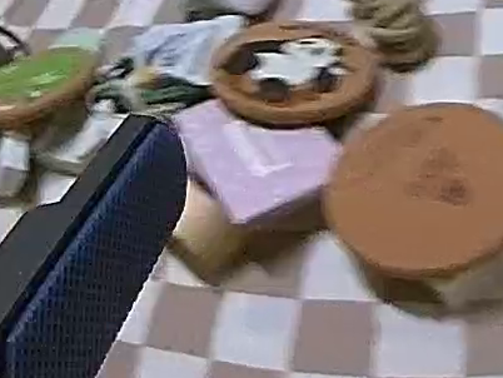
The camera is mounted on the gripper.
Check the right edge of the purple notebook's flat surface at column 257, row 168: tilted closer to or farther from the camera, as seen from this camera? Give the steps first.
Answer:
Normal (right, down, forward): x=-0.21, y=-0.70, z=-0.68
Result: closer to the camera
